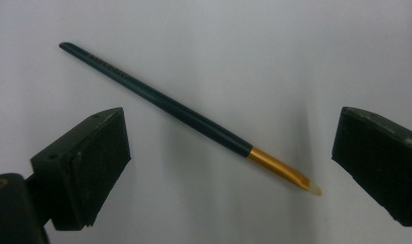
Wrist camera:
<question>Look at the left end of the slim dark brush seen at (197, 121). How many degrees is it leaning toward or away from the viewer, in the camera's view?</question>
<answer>6 degrees away</answer>
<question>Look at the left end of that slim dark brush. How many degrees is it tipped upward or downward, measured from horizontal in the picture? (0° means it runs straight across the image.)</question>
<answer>30 degrees up</answer>
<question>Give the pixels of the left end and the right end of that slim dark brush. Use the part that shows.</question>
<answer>(60, 42) and (321, 193)</answer>
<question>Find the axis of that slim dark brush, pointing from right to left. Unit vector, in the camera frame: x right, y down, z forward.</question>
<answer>x=-0.87, y=-0.50, z=0.03</answer>
